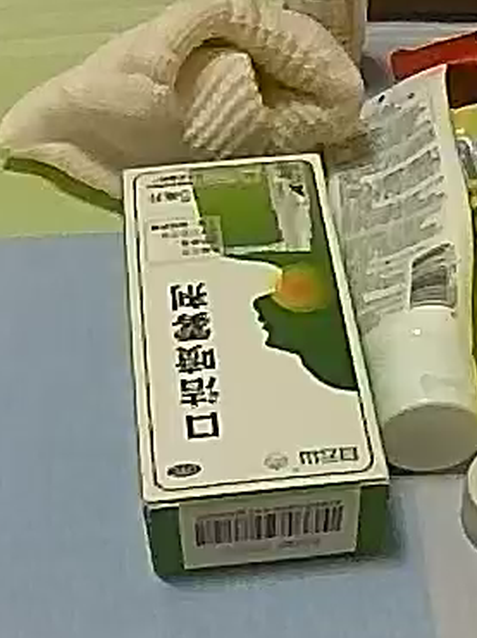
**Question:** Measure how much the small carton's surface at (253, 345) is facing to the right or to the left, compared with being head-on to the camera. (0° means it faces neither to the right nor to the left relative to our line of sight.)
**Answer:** 1 degree left

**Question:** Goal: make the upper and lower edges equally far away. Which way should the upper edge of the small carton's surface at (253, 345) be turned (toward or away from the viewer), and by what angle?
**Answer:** turn it 41 degrees toward the viewer

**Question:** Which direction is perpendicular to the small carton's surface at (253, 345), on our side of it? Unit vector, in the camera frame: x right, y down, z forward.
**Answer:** (-0.02, -0.68, -0.74)

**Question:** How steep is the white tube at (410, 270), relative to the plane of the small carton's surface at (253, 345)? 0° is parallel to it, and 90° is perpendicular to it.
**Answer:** 5 degrees

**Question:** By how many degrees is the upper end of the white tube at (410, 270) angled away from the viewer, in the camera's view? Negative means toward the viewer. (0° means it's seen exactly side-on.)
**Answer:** 51

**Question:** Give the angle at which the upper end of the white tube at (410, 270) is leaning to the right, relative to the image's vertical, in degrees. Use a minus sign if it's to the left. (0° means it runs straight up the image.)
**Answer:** -4

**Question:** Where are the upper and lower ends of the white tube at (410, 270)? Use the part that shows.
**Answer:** (395, 71) and (424, 471)

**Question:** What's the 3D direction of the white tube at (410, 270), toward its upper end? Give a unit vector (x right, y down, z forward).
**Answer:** (0.04, -0.68, 0.73)

